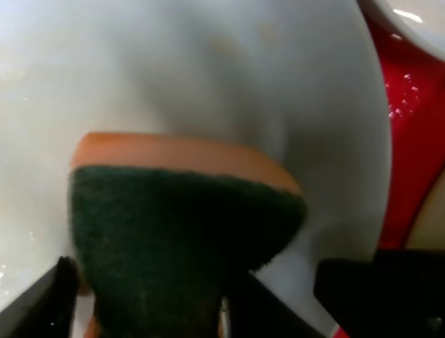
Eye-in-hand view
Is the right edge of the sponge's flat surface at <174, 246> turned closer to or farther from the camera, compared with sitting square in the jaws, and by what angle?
2 deg farther from the camera.
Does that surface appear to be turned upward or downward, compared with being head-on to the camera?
Downward.
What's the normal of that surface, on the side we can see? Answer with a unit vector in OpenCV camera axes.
[0.25, 0.27, -0.93]
